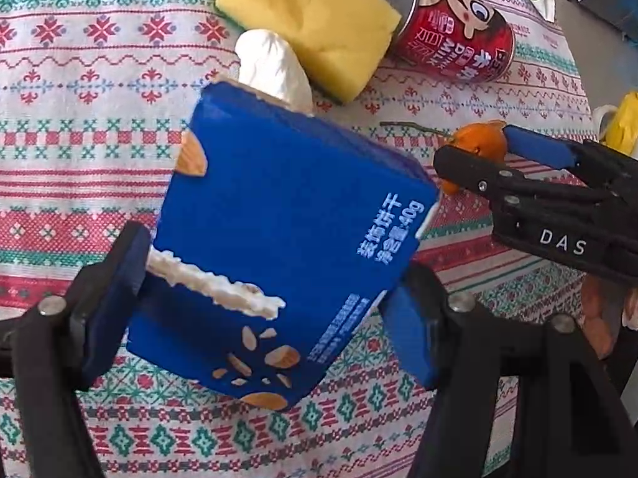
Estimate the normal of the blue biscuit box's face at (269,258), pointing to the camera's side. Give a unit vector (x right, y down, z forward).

(0.02, 0.48, -0.88)

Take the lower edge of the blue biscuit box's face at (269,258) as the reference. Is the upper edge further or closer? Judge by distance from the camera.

Closer

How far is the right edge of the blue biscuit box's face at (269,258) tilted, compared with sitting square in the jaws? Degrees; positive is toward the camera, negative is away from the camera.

8

